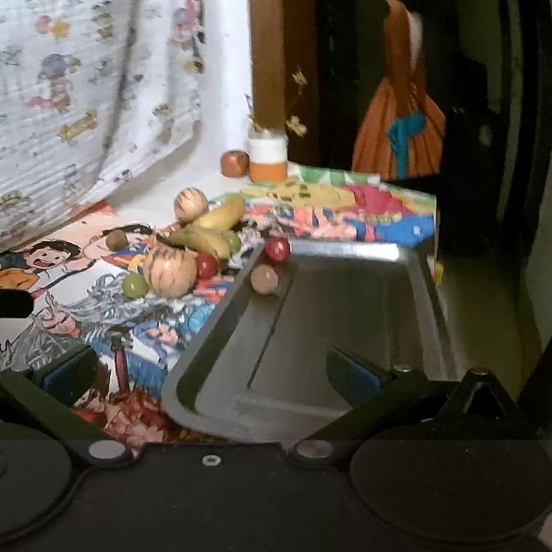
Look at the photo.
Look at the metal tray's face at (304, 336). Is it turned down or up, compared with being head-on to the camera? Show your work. Normal (right, down, forward): x=-0.01, y=-0.87, z=-0.49
Result: up
